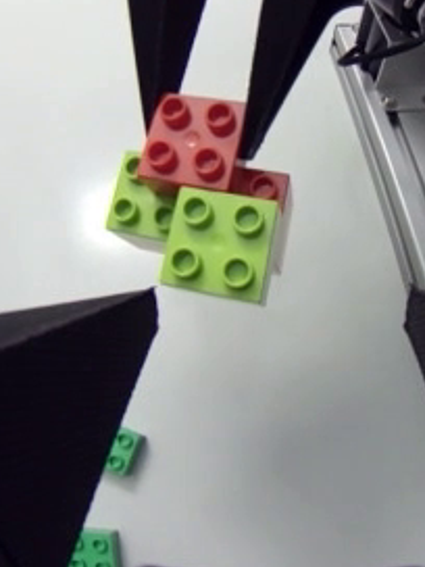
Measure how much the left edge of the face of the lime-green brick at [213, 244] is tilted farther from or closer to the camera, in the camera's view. Farther by 10°.
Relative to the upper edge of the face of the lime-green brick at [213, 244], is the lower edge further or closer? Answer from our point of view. Closer.
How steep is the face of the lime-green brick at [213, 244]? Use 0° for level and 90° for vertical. 17°.
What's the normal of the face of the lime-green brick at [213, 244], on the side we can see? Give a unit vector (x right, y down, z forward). x=-0.18, y=-0.11, z=-0.98
